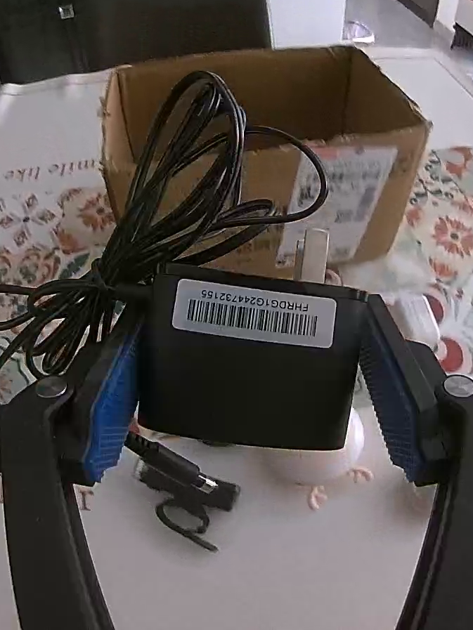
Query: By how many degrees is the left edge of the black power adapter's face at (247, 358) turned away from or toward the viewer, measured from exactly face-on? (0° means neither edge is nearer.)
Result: toward the viewer by 3 deg
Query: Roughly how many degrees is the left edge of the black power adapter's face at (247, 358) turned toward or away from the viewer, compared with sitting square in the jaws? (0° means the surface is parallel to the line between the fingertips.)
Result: toward the viewer by 3 deg
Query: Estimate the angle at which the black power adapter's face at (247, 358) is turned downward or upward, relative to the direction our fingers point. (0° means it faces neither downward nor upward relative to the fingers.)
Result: upward by 29 deg
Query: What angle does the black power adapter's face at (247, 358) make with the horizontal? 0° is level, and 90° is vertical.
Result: 32 deg
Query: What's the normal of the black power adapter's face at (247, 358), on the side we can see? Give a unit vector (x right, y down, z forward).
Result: x=0.02, y=0.04, z=-1.00
